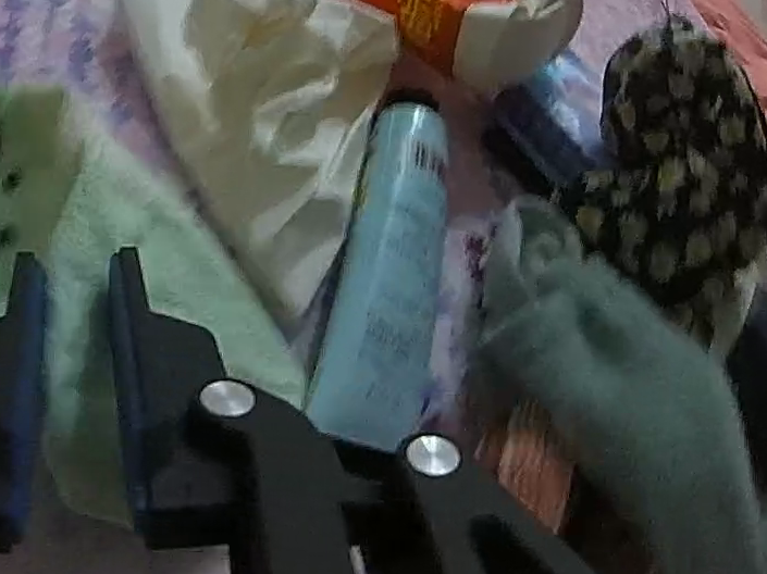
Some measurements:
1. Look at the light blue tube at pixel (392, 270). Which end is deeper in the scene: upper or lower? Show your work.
Ends: lower (358, 446); upper (411, 92)
Axis, upper to lower (right, down, forward): x=-0.13, y=0.88, z=-0.45
Result: Upper.
